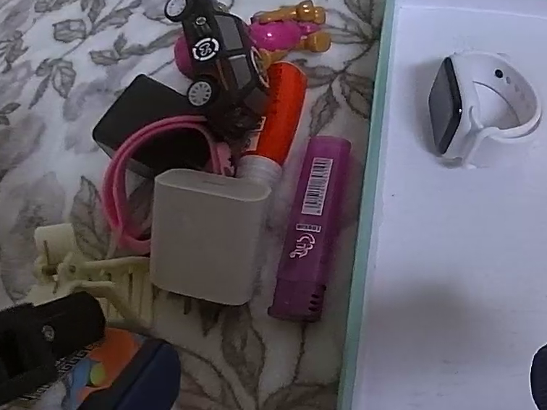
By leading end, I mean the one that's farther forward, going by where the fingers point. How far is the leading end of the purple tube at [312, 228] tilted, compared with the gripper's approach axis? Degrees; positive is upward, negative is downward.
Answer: 52
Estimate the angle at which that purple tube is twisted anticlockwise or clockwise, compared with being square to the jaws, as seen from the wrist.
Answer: 10° clockwise
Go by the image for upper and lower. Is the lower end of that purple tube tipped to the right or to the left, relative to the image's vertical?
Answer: To the left
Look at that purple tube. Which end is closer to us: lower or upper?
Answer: The lower end
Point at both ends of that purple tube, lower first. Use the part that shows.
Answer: [295, 321] and [330, 136]
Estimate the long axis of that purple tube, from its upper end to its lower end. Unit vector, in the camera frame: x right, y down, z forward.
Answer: x=-0.21, y=0.90, z=-0.38
